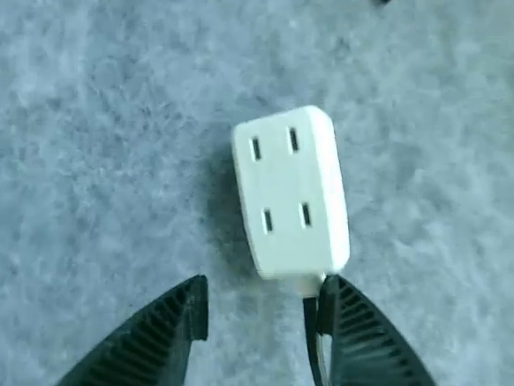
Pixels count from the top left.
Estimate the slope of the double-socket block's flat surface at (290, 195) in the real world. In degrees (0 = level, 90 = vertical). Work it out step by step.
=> Normal (right, down, forward): [-0.36, 0.05, -0.93]
Up: [0.21, -0.04, -0.98]
Result: 33 deg.
